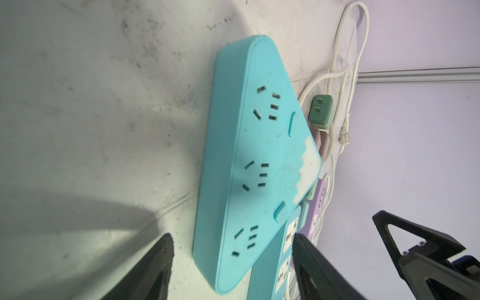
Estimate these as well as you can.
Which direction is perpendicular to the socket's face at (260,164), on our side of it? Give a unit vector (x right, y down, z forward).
(0.64, 0.21, -0.74)

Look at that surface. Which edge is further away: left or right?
The right edge.

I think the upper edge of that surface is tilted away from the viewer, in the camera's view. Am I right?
No.

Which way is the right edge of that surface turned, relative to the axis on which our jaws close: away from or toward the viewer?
Away from the viewer.

